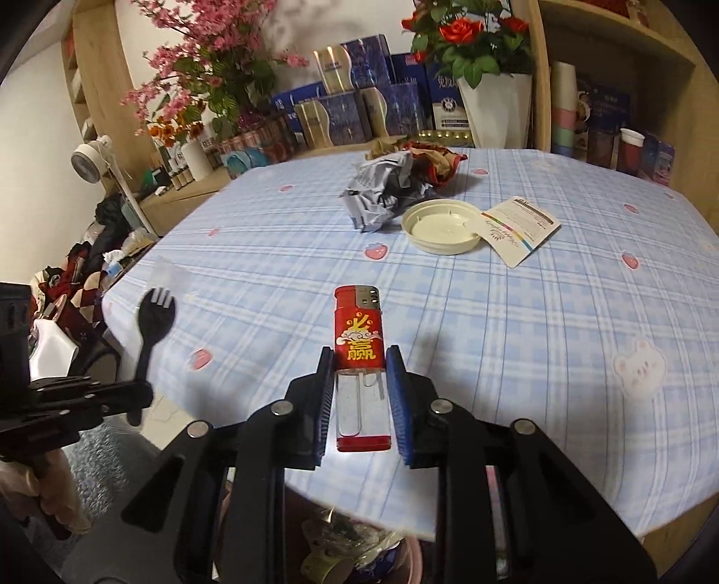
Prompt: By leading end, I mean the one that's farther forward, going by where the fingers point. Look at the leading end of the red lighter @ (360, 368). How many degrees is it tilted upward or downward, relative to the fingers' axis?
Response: upward by 38°

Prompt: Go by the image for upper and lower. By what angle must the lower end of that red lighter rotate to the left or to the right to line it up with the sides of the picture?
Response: turn it to the left by 3°

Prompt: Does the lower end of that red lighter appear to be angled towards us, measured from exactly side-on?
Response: yes

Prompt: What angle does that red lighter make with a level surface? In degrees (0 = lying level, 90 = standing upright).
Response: 9°

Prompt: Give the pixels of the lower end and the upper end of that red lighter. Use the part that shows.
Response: (364, 451) and (355, 285)

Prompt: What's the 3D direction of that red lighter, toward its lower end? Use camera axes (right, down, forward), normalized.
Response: x=0.05, y=0.80, z=-0.59

